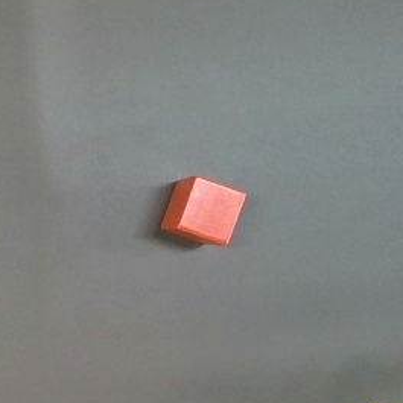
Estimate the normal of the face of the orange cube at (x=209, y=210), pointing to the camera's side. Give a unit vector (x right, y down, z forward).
x=0.39, y=-0.05, z=-0.92

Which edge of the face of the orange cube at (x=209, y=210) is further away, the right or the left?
Right.

